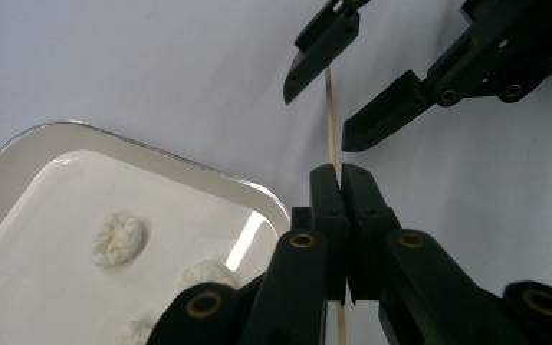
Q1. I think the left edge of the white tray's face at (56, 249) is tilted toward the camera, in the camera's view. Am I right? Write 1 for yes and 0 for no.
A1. 0

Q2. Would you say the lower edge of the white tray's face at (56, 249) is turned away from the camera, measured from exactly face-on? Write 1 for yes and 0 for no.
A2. 0

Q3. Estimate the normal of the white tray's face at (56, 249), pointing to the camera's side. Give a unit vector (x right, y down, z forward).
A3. x=-0.07, y=-0.34, z=-0.94

